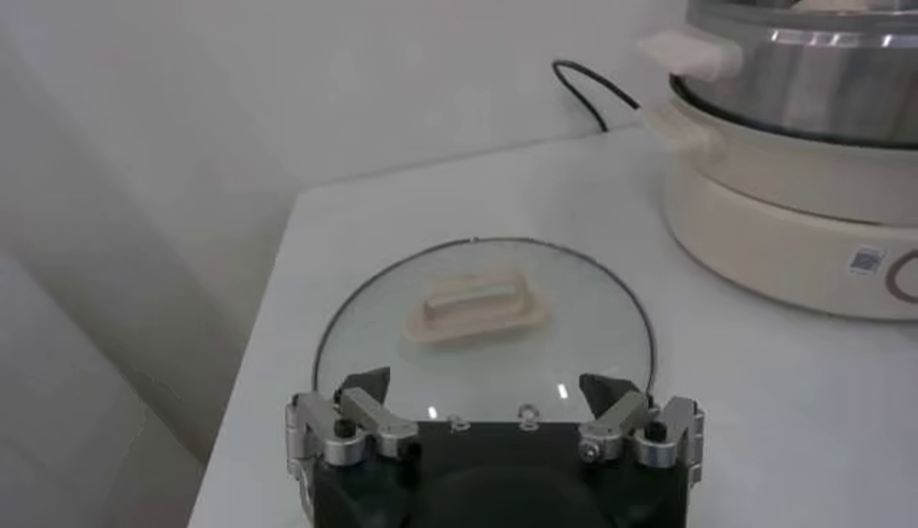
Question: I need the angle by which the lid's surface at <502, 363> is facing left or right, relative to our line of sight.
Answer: Left by 5 degrees

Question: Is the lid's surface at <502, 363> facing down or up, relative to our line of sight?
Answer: Up

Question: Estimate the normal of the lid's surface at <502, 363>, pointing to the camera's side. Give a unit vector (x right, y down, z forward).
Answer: (-0.14, -0.76, -0.64)

